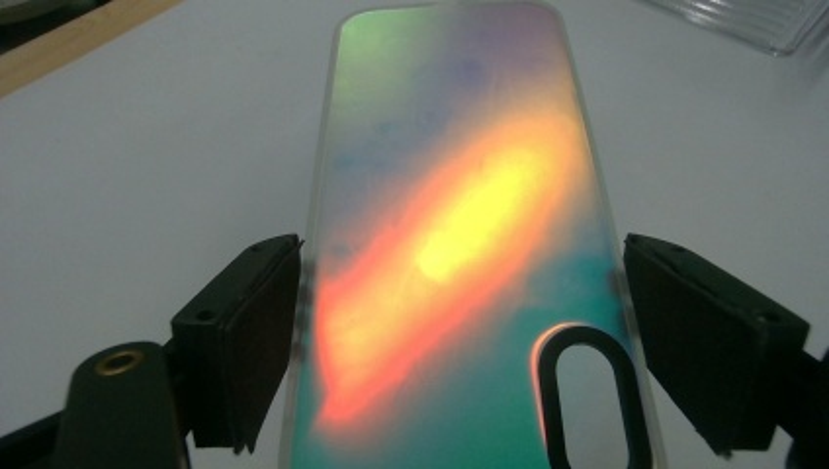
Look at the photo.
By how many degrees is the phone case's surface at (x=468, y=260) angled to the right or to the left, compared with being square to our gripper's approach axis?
To the left by 4°
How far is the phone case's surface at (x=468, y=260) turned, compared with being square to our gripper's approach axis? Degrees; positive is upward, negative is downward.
44
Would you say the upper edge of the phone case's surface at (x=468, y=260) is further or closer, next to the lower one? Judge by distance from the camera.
Further
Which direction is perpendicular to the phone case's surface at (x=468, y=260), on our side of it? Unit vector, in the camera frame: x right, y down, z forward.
[-0.06, -0.45, -0.89]
